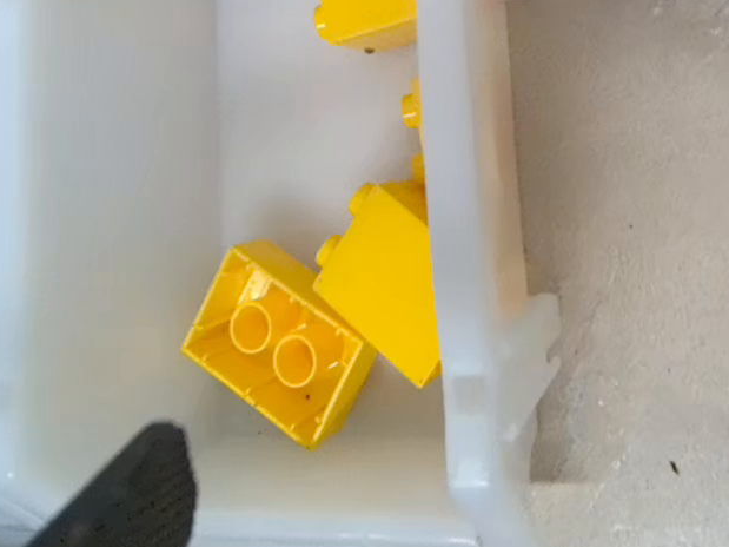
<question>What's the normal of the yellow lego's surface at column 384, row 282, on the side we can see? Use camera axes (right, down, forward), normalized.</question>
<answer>[-0.38, 0.14, -0.91]</answer>
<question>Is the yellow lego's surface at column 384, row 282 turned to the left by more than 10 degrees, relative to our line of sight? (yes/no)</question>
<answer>Yes</answer>
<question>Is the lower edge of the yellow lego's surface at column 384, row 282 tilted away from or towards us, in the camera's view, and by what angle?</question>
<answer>10 degrees away from us</answer>
